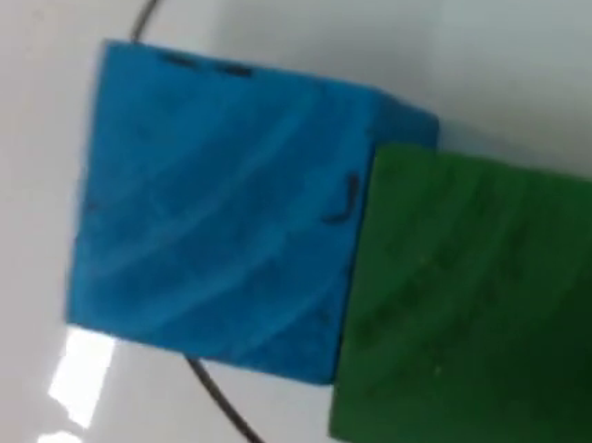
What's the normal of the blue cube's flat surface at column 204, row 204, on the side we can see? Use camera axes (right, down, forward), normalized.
[-0.34, 0.02, -0.94]
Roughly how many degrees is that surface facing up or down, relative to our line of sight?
0°
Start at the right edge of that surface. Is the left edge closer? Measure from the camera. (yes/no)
no
